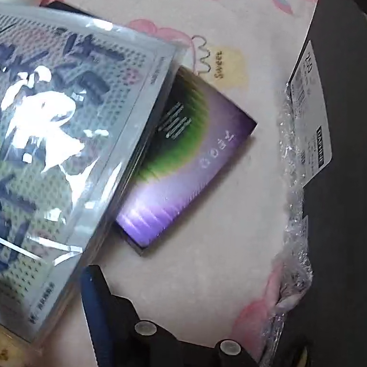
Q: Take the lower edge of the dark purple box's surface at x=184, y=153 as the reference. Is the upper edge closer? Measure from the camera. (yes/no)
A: no
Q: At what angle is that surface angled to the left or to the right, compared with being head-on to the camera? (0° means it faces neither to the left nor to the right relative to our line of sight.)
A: 14 degrees to the right
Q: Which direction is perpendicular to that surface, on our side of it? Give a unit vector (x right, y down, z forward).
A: (0.22, -0.36, -0.91)
